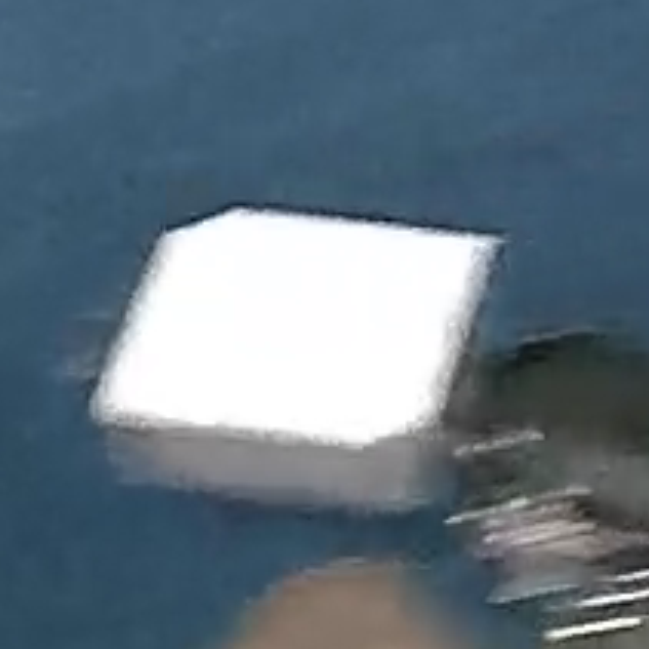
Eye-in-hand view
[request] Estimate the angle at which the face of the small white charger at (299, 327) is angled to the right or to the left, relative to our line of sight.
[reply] To the left by 13 degrees
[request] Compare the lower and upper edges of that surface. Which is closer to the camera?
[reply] The lower edge
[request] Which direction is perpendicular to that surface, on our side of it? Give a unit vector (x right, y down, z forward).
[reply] [-0.17, -0.56, -0.81]
